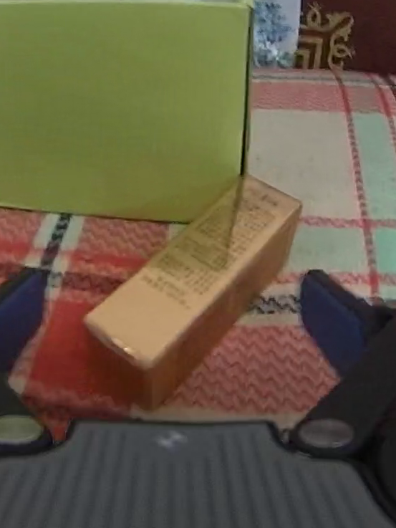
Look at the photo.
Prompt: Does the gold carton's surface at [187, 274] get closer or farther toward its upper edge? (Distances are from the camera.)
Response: farther

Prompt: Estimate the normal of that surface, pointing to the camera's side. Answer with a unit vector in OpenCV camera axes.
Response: (0.07, -0.62, -0.78)

